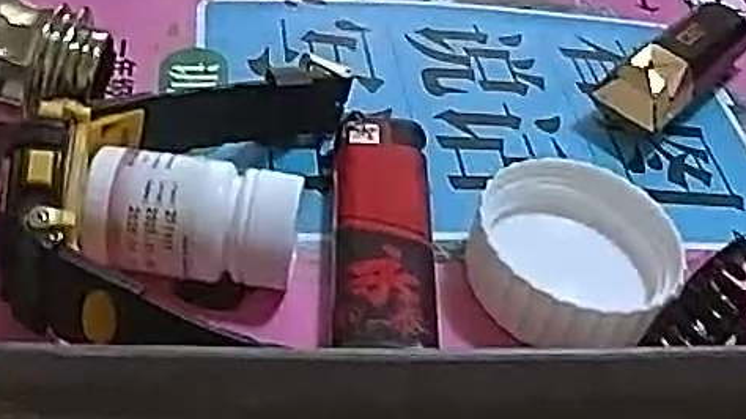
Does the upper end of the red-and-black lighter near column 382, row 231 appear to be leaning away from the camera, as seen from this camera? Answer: Yes.
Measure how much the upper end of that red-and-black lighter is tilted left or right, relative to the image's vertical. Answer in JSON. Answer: {"direction": "left", "degrees": 2}
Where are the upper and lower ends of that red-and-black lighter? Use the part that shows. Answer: column 377, row 113 and column 387, row 348
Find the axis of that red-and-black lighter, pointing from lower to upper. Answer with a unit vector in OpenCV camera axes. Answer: (-0.02, -0.68, 0.74)
